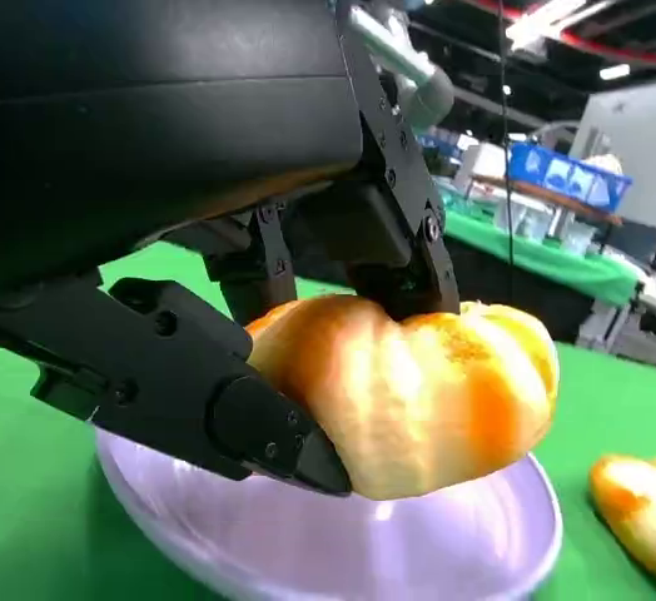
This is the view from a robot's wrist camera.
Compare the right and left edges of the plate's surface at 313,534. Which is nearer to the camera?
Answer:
left
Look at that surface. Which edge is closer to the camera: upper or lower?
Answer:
lower
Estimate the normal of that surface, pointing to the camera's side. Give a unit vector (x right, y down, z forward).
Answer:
x=0.29, y=-0.91, z=-0.30
